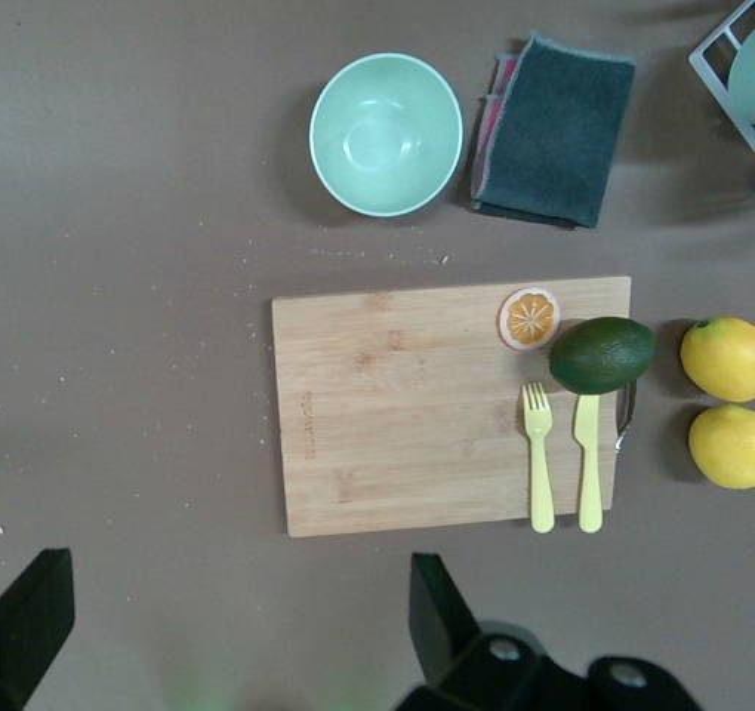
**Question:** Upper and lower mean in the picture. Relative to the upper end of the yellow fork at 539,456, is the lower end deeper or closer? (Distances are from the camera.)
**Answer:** Deeper.

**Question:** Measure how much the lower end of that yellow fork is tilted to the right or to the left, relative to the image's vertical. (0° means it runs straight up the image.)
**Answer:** 3 degrees right.

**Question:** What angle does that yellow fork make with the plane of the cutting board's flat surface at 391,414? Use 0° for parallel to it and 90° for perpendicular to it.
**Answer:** 3 degrees.

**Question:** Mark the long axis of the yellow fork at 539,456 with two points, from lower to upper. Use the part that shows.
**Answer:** 543,532 and 534,382

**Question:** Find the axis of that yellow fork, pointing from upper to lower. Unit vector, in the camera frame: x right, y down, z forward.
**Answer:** x=0.14, y=0.94, z=0.32

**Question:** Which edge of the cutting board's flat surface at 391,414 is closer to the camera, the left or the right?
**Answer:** Left.

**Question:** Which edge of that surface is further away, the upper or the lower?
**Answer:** Lower.

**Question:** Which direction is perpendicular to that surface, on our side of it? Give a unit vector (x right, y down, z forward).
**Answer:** x=0.19, y=0.24, z=-0.95

